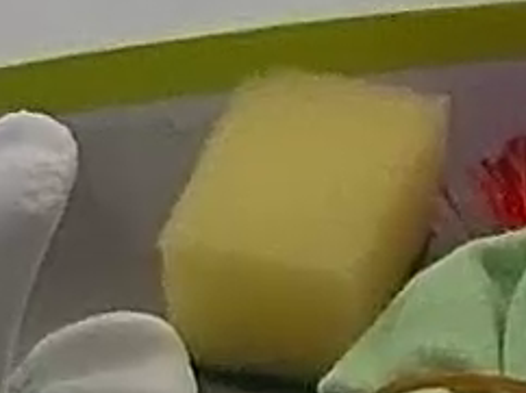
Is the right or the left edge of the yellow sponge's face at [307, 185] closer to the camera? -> Right
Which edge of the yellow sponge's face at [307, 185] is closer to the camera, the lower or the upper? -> Lower
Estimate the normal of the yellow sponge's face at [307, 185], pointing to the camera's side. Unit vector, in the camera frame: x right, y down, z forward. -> x=-0.14, y=-0.67, z=-0.73
